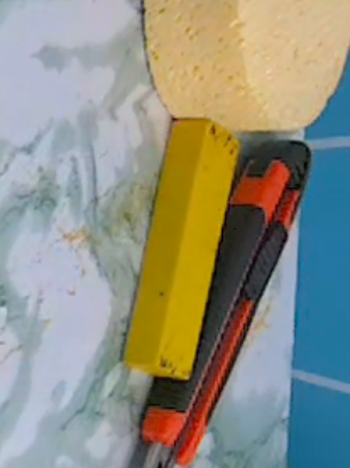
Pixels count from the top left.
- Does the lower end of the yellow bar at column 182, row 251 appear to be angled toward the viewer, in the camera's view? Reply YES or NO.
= YES
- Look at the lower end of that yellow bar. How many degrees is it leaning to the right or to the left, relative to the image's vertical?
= 11 degrees to the left
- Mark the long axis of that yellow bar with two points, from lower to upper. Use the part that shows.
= column 156, row 377 and column 208, row 120
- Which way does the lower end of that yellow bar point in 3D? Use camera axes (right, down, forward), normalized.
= (-0.16, 0.97, -0.17)
